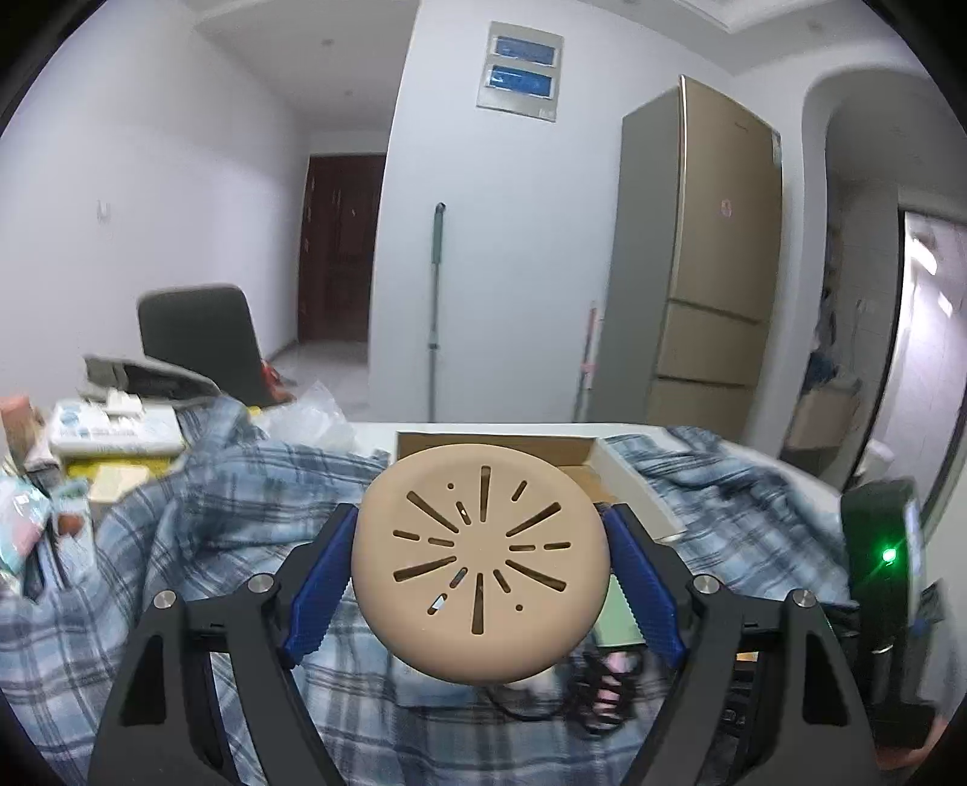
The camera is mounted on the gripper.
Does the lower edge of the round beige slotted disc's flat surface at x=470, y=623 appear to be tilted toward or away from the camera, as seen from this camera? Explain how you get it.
Normal (right, down, forward): (0.05, -0.76, -0.65)
Result: toward

